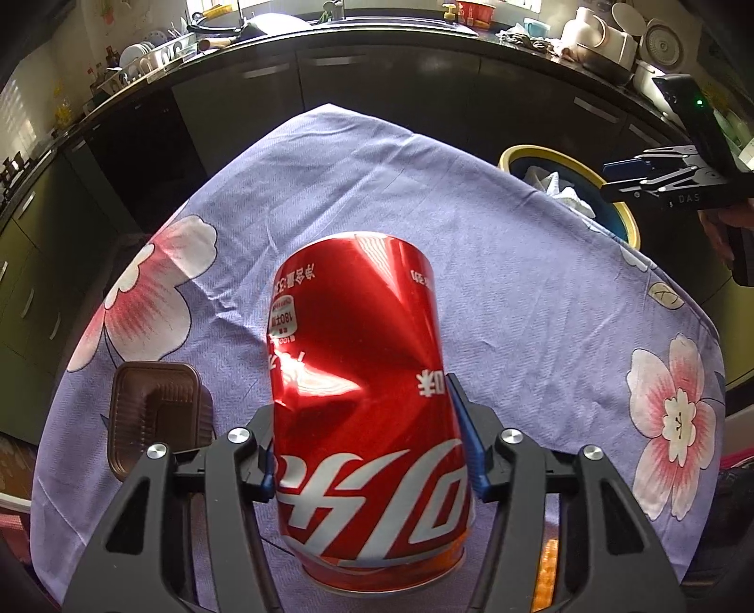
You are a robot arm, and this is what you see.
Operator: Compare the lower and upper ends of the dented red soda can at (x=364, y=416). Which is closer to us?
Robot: Lower.
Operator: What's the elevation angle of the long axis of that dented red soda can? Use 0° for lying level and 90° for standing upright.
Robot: 0°.
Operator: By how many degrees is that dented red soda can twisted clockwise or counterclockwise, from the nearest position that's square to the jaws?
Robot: 7° counterclockwise.
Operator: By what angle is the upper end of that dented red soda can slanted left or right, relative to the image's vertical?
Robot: 5° left.
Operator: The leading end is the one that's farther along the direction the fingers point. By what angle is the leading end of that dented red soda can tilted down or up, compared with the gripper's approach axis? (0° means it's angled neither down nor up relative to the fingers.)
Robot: 46° up.
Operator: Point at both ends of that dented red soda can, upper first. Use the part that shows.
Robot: (x=351, y=232) and (x=383, y=594)
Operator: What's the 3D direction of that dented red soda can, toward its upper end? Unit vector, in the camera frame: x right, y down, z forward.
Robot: [-0.09, -0.87, 0.48]
